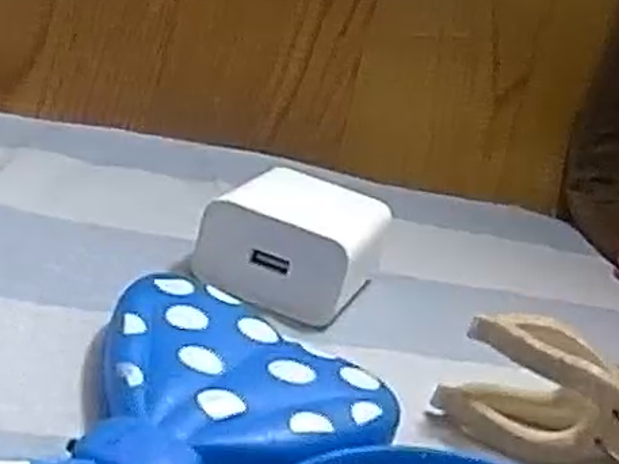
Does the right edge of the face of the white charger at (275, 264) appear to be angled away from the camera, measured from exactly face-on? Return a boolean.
False
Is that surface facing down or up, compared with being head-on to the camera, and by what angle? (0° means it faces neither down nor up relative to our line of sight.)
Down by 8°
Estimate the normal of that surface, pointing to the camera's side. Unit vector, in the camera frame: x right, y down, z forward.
x=-0.26, y=0.10, z=-0.96
